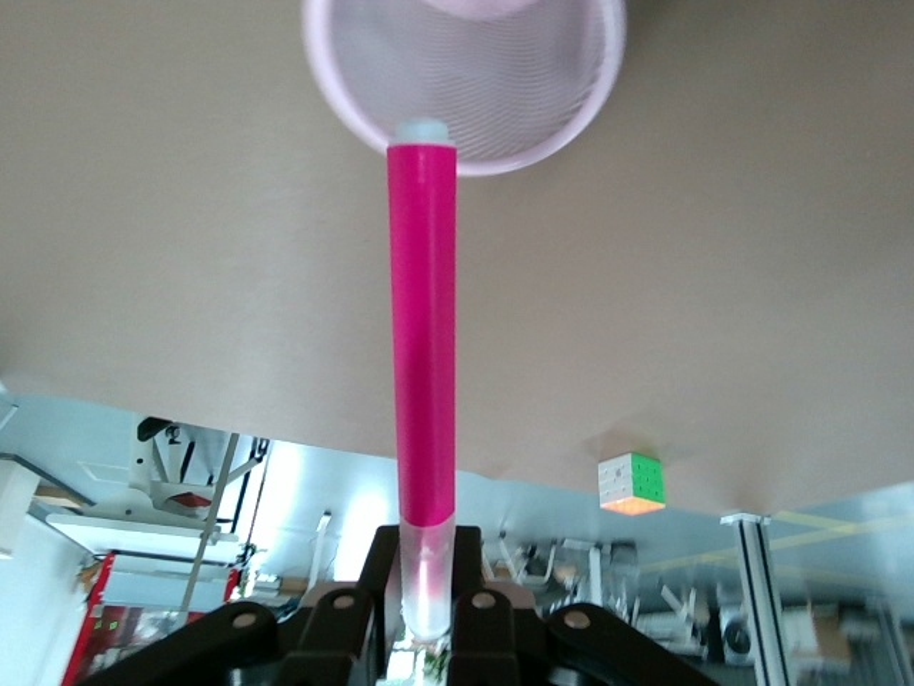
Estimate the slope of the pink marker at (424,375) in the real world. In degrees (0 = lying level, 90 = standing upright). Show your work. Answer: Ends: upper (423,120); lower (426,639)
Axis, lower to upper (right, down, forward): x=0.01, y=-0.94, z=-0.34
Up: x=-0.06, y=0.86, z=-0.50
Result: 40 degrees
